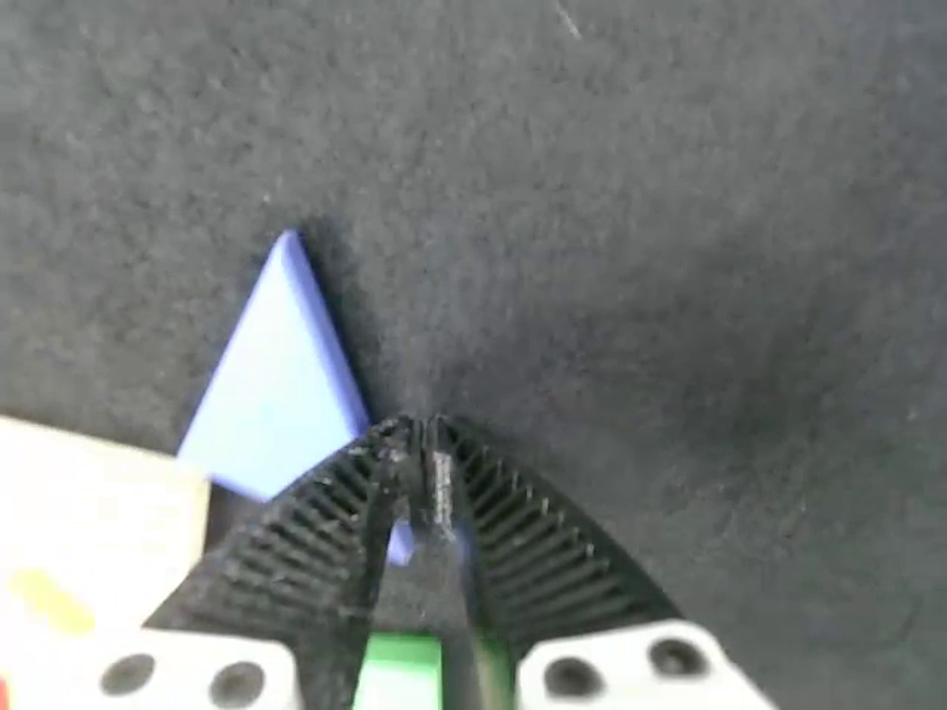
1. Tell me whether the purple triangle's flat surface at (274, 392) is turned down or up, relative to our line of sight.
Down.
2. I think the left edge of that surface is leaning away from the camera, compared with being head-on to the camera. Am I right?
Yep.
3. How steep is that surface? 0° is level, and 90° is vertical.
4°.
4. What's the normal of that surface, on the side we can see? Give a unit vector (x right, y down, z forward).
x=-0.07, y=0.45, z=-0.89
